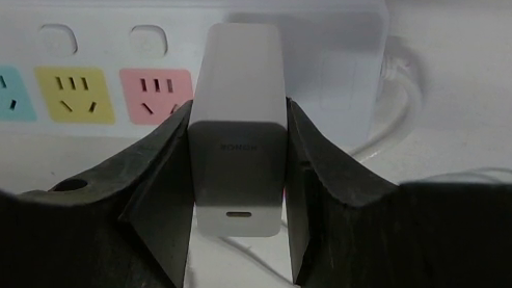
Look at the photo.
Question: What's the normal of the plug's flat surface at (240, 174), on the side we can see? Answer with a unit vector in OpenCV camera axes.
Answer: [0.01, 0.66, -0.75]

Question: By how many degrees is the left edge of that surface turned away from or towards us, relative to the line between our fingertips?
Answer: Towards by 1 degree.

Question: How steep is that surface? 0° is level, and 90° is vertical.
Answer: 5 degrees.

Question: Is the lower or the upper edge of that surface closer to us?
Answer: Upper.

